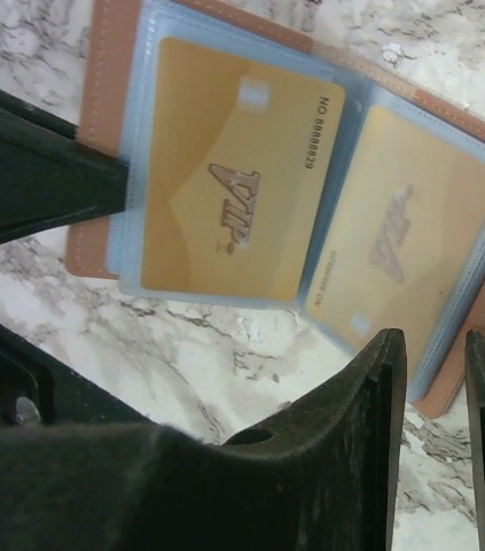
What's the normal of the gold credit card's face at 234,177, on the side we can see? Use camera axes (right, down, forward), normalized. (0.05, 0.50, -0.86)
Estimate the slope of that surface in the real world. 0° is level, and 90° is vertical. 52°
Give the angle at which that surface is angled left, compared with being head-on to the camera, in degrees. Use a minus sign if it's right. -1
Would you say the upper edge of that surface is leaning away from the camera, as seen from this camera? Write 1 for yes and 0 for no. 0
